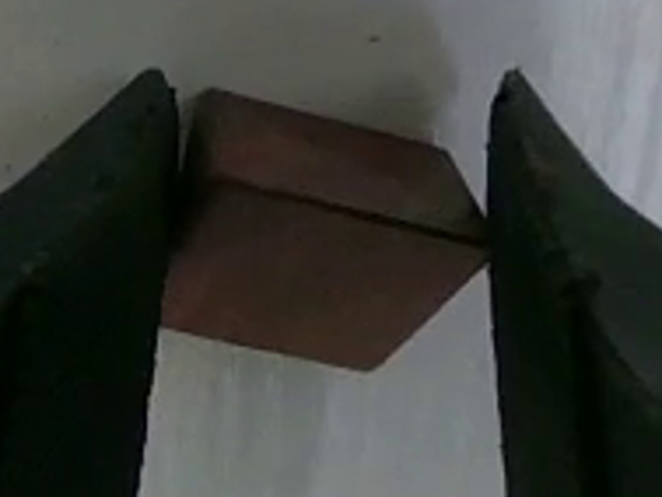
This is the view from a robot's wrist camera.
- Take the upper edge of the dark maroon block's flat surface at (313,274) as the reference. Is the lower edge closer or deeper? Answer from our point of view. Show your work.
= Normal (right, down, forward): (-0.01, 0.78, -0.63)
Result: deeper
